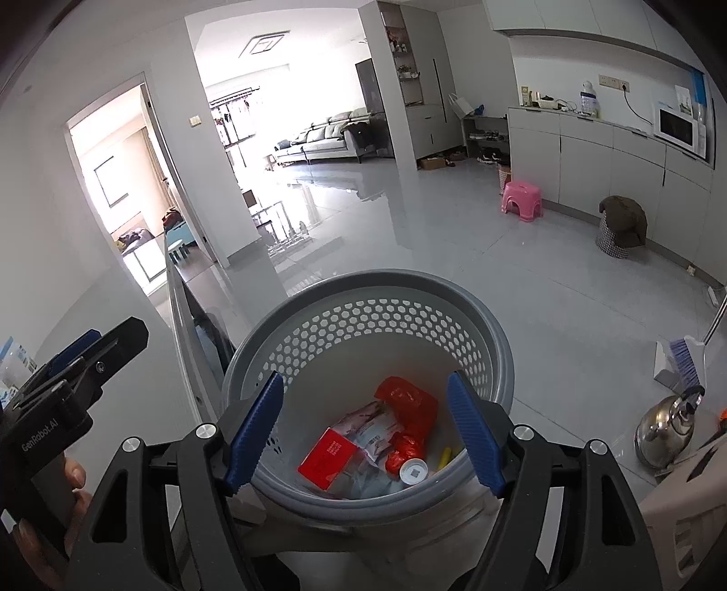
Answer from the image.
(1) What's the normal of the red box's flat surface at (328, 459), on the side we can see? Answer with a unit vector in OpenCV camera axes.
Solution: (-0.22, -0.72, -0.65)
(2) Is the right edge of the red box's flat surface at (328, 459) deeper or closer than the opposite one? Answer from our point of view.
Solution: closer
